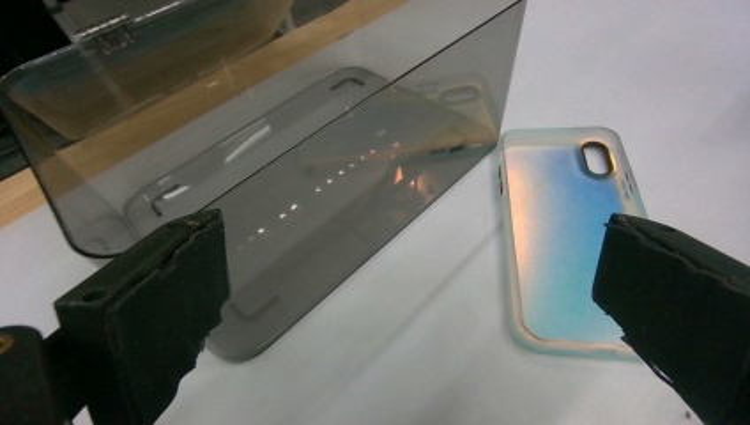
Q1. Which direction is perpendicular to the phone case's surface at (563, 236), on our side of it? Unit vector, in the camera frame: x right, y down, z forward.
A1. (-0.11, -0.62, -0.77)

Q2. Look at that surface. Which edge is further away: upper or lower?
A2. Upper

